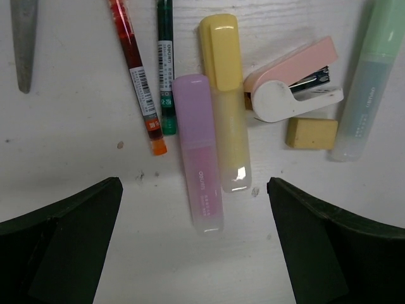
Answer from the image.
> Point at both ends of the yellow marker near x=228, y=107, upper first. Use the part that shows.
x=217, y=14 and x=238, y=191
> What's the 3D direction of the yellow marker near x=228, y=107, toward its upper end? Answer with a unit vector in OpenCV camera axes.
(-0.15, -0.93, -0.32)
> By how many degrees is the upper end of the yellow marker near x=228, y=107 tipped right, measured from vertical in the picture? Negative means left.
-7
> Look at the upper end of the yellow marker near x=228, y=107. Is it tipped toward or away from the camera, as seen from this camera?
toward
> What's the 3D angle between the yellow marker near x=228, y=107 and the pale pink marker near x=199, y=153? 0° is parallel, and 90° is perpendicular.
3 degrees
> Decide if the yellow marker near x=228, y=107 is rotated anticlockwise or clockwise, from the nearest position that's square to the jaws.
anticlockwise
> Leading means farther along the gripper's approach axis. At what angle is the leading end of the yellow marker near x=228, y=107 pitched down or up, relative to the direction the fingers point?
59 degrees up
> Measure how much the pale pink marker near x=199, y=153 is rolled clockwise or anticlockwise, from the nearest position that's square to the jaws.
6 degrees anticlockwise
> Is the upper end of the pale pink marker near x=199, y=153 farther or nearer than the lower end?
nearer
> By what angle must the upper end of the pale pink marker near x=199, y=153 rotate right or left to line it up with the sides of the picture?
turn it 6 degrees right
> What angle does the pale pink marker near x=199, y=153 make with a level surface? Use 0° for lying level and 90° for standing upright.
3 degrees
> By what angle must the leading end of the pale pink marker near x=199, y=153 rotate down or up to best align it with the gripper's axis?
turn it 60 degrees down
